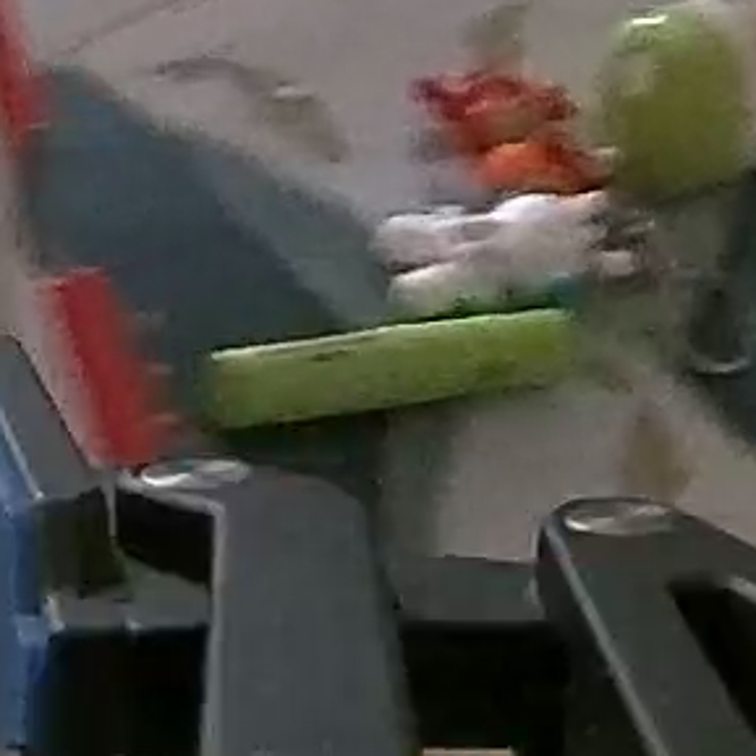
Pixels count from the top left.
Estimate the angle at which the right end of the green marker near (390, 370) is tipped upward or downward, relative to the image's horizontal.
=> up by 9°
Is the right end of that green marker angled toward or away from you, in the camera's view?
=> away
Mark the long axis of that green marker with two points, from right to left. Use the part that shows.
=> (578, 338) and (200, 398)
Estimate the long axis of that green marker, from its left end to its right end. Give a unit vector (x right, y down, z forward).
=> (0.89, -0.13, 0.44)
